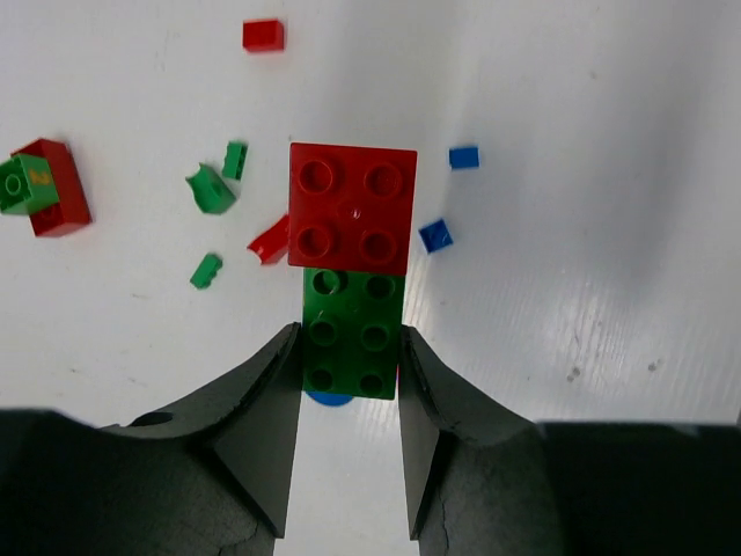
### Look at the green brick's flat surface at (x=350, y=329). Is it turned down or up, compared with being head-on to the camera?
down

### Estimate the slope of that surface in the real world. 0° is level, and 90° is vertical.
15°

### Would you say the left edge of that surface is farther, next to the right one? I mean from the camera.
yes

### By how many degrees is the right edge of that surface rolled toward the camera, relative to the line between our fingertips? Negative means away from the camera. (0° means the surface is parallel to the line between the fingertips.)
5

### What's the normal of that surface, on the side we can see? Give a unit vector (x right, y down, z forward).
(-0.10, 0.27, -0.96)

